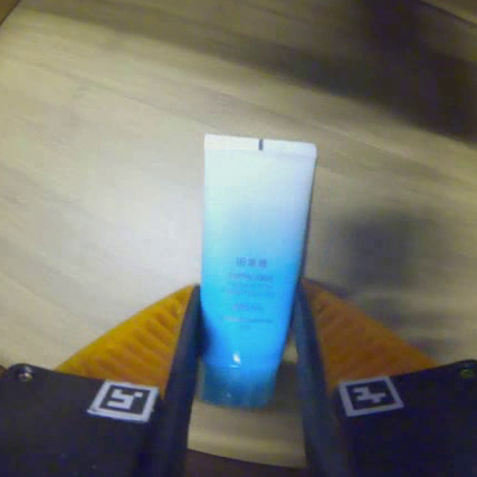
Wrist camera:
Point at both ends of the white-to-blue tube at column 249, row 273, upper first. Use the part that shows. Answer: column 262, row 137 and column 234, row 405
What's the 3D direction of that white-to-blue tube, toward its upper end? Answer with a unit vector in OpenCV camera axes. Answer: (0.08, -0.96, -0.26)
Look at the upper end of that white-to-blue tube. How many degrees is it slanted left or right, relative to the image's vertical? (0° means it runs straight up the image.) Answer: 6° right.
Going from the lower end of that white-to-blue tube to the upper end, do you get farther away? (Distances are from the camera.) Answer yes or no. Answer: No.
